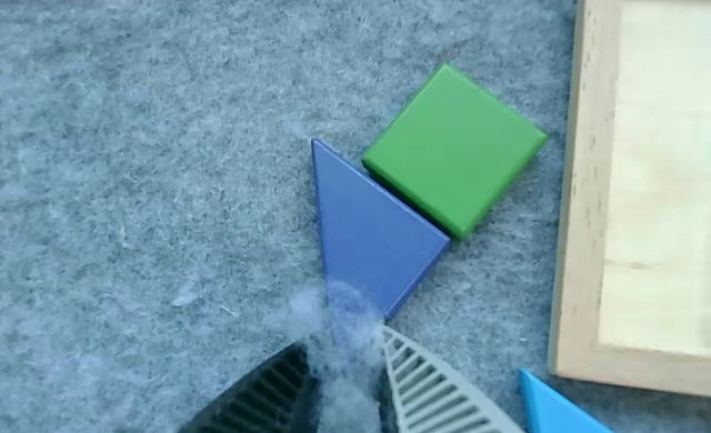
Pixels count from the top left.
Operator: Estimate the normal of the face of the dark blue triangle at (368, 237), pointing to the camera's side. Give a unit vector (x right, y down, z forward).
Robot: [-0.09, -0.22, -0.97]
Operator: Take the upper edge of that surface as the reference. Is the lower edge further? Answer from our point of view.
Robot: no
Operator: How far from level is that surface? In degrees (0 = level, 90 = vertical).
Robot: 1°
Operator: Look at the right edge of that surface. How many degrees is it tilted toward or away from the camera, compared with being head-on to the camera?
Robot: toward by 4°
